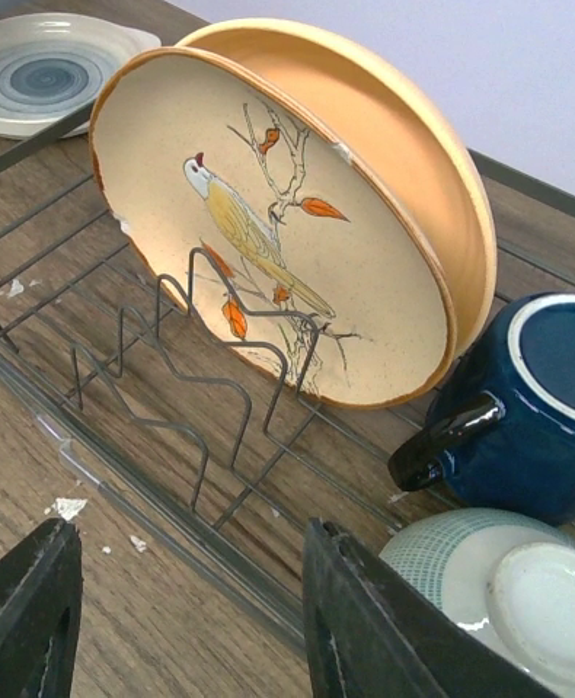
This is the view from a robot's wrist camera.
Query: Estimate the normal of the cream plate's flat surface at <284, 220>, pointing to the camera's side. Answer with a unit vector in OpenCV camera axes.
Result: (-0.58, 0.70, -0.42)
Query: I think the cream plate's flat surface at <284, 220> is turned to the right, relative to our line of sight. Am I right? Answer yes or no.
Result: no
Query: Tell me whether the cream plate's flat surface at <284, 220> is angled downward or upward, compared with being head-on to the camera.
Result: downward
